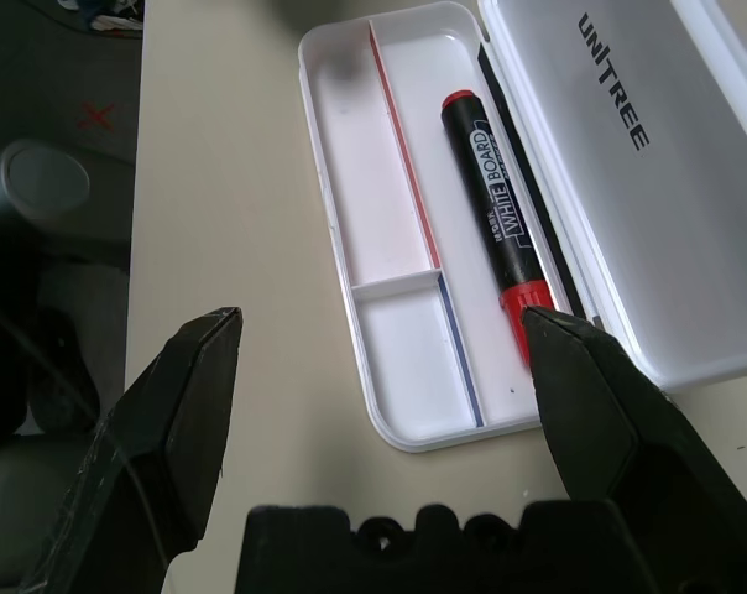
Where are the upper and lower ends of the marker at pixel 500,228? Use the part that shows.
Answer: 458,91 and 541,362
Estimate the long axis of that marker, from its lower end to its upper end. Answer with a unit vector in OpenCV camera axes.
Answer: [-0.19, -0.94, 0.29]
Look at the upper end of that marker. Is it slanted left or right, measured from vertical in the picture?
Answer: left
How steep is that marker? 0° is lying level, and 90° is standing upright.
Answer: 3°
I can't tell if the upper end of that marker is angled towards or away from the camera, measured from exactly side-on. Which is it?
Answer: away from the camera
